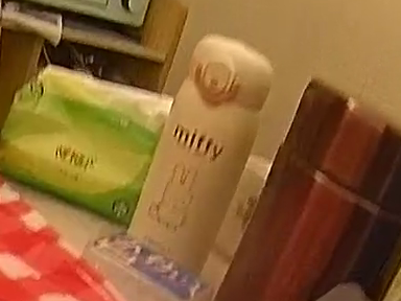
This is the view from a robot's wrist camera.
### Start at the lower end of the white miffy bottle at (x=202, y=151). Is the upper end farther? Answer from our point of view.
No.

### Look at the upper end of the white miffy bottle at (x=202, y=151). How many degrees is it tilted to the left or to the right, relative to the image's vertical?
Right by 20 degrees.

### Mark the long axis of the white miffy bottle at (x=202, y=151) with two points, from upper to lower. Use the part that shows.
(x=240, y=41) and (x=160, y=261)

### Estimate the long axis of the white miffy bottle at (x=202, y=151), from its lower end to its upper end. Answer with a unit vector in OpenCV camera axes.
x=0.36, y=-0.91, z=-0.21

